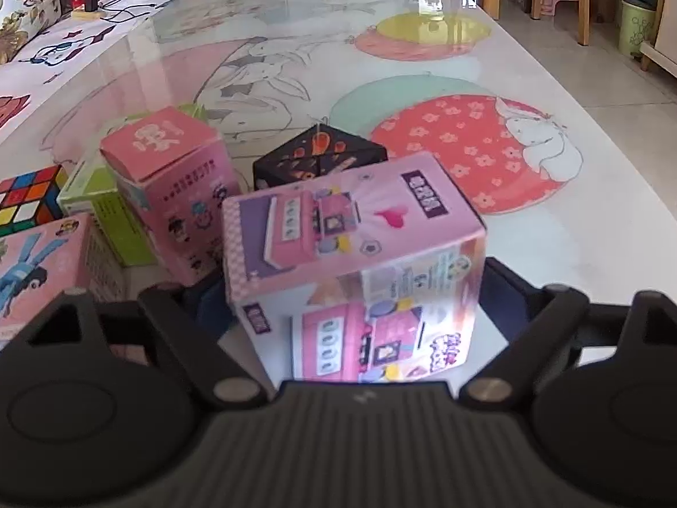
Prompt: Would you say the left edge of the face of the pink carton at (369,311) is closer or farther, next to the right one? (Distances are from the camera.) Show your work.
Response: Normal (right, down, forward): (0.23, 0.61, -0.76)
Result: Closer

